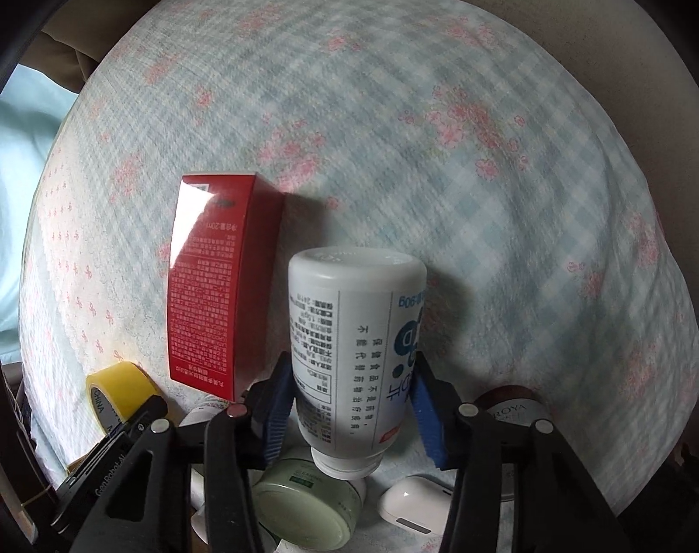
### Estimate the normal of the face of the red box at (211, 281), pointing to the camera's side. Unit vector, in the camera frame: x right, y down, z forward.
(-0.09, 0.07, -0.99)

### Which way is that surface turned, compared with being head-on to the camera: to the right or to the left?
left

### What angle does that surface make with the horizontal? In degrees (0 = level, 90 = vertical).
2°

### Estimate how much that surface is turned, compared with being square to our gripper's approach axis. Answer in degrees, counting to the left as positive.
5

